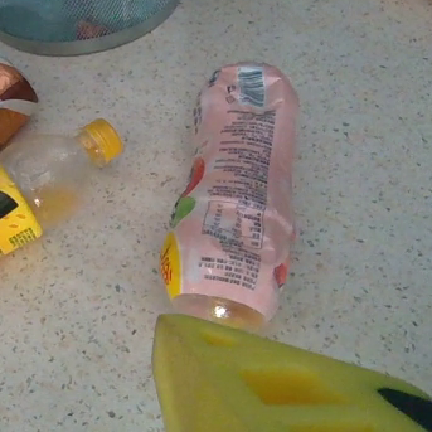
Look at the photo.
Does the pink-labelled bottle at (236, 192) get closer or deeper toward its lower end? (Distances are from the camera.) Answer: Closer
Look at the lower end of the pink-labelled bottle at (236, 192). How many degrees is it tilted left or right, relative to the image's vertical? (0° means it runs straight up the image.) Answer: 7 degrees left
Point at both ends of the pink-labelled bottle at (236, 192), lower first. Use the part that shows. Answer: (220, 322) and (251, 64)
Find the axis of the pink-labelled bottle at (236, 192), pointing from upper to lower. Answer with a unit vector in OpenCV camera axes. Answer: x=-0.13, y=0.84, z=-0.53
